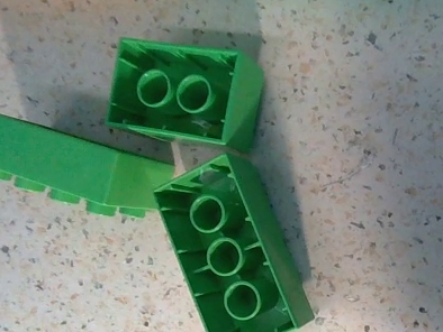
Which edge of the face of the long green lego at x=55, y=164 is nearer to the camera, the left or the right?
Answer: right
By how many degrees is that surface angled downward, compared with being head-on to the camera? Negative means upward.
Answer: -10
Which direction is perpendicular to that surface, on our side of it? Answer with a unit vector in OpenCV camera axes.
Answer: [-0.48, -0.14, -0.87]
